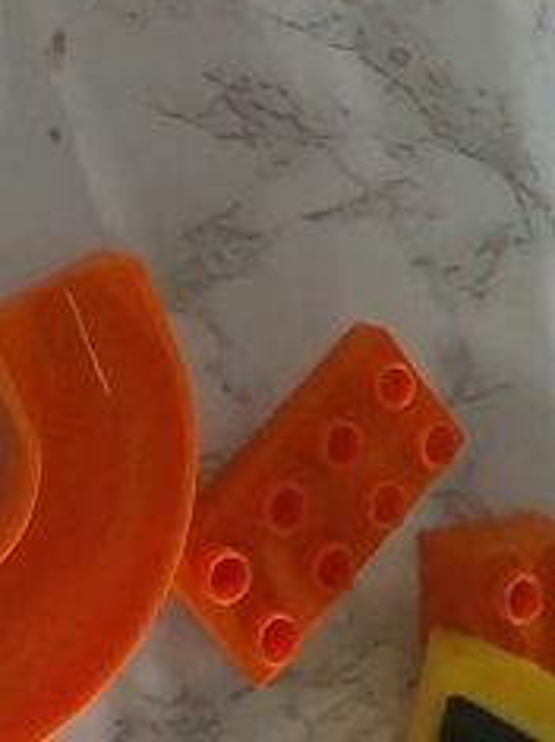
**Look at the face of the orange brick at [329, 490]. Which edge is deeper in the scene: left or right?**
right

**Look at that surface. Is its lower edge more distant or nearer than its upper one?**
more distant

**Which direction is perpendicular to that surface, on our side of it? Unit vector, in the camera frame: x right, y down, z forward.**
x=0.44, y=0.11, z=-0.89

